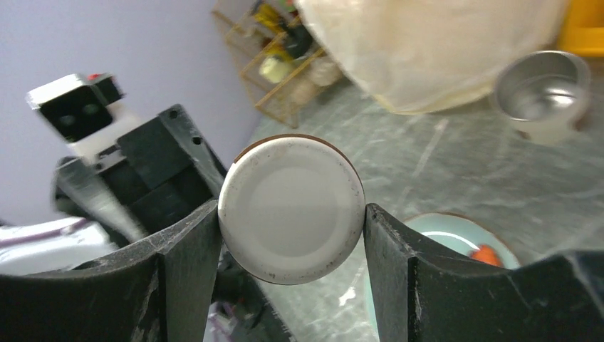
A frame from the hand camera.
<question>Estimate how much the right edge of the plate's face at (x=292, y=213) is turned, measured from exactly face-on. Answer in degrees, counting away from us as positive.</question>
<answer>0</answer>
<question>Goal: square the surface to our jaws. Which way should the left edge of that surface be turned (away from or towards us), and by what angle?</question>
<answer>Turn it away from us by 3 deg.</answer>
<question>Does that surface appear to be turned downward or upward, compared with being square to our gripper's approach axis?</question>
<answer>Up.</answer>
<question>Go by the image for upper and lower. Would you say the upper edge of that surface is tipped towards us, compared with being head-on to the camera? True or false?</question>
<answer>True.</answer>
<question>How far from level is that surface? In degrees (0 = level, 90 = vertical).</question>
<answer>54 deg.</answer>
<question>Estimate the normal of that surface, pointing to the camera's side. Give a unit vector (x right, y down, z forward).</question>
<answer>[0.02, 0.08, -1.00]</answer>
